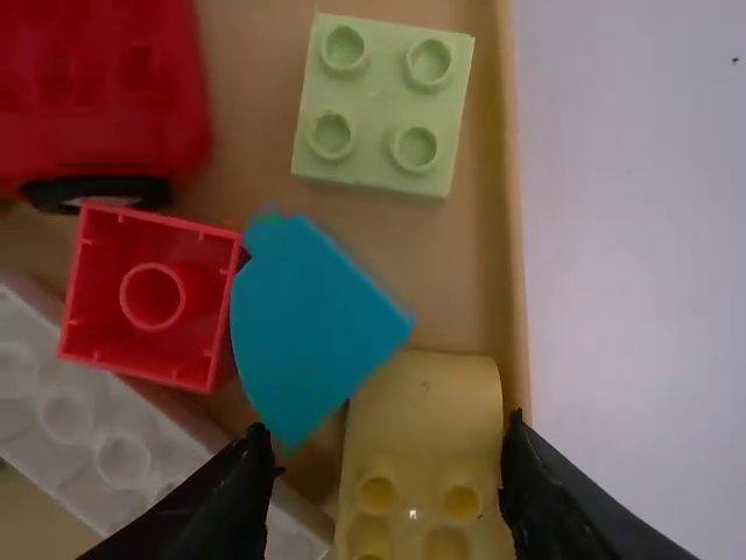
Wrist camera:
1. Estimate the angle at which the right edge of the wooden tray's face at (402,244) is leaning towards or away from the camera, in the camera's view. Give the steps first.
Normal (right, down, forward): [-0.06, 0.06, -1.00]
Result: 0 degrees
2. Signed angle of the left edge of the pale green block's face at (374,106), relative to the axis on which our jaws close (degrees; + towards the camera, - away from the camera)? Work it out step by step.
Normal (right, down, forward): [-0.05, 0.05, -1.00]
Line between the fingertips: [1.00, -0.01, -0.02]
Result: -2
